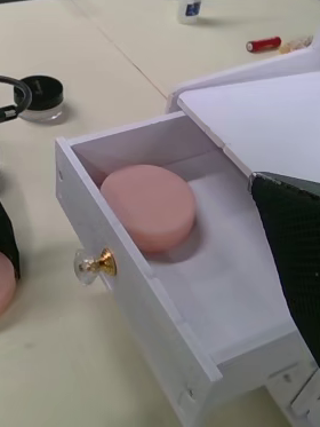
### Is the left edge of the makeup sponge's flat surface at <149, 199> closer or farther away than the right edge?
Closer

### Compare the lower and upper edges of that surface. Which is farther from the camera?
Upper

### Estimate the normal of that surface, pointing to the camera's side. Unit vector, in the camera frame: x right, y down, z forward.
(0.17, -0.63, -0.76)

